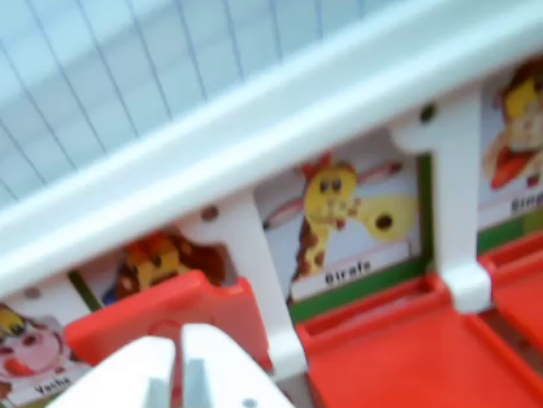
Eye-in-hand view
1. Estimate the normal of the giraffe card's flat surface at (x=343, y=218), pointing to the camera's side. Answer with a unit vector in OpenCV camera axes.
x=0.31, y=0.44, z=-0.84
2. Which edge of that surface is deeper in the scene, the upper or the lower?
The lower edge
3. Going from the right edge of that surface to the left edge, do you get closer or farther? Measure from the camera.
Closer
